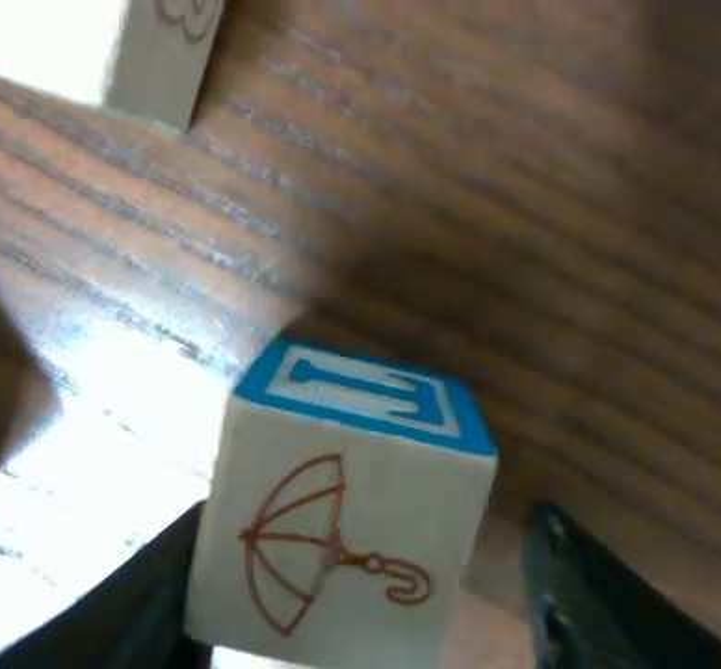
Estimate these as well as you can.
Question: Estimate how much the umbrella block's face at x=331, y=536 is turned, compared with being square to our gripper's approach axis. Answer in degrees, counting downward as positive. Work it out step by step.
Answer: Normal (right, down, forward): [-0.03, 0.11, -0.99]
Fingers: [0.01, -0.42, 0.91]
Result: -18

